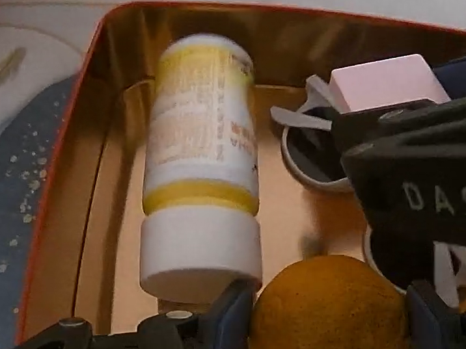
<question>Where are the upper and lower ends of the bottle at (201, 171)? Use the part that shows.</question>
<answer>(206, 34) and (204, 308)</answer>
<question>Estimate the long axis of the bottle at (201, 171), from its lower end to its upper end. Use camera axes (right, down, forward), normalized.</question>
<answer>[-0.02, -0.88, 0.47]</answer>
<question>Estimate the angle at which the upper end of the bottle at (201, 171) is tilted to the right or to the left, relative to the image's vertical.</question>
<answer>0°.</answer>
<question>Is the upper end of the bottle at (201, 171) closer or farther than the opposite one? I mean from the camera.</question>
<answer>Farther.</answer>
